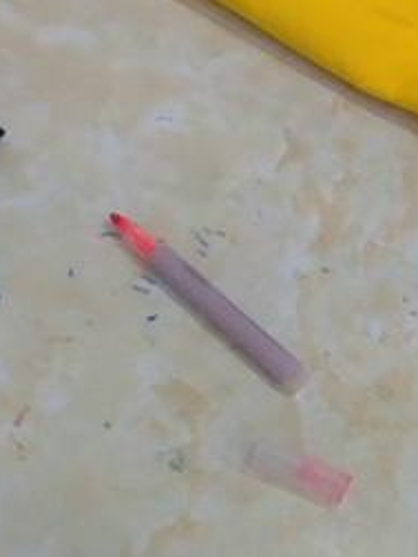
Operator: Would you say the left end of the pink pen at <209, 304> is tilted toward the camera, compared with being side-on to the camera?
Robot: No
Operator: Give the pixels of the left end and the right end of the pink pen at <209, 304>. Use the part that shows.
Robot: <110, 216> and <301, 386>
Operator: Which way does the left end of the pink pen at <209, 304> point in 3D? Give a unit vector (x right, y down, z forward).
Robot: [-0.68, -0.64, 0.36]
